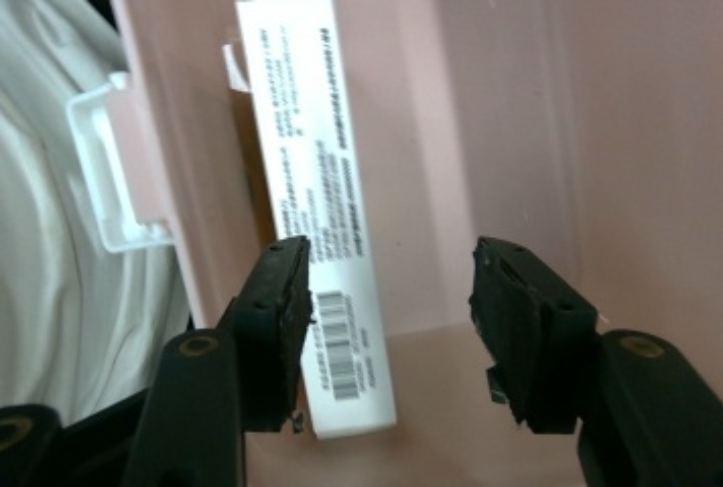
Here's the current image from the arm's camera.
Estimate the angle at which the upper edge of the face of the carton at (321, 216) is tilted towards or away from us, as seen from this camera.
5 degrees towards us
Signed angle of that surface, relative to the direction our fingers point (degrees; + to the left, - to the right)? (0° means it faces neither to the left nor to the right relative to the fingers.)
2
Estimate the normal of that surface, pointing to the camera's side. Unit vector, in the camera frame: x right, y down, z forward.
[-0.01, 0.15, -0.99]
